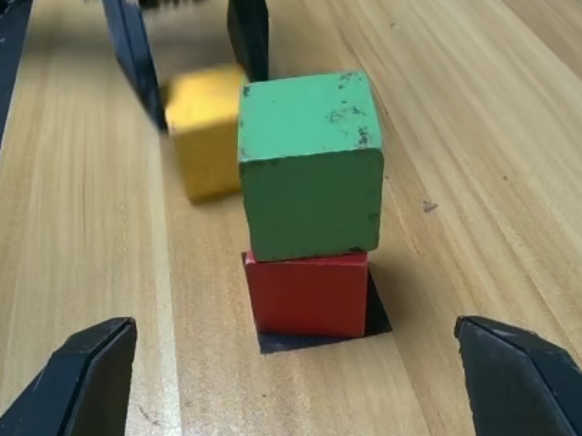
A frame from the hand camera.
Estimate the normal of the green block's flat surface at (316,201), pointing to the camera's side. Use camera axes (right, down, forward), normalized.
(0.07, 0.67, -0.74)
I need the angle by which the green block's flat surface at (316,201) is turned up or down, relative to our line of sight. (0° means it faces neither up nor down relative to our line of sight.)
down by 41 deg
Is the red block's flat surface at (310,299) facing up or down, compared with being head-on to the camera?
down
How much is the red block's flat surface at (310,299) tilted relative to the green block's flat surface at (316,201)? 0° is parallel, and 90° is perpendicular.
7 deg
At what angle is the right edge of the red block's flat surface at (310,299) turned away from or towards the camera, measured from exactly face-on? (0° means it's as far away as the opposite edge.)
towards the camera by 1 deg
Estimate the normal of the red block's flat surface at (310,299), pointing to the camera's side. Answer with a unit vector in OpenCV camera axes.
(-0.04, 0.64, -0.77)
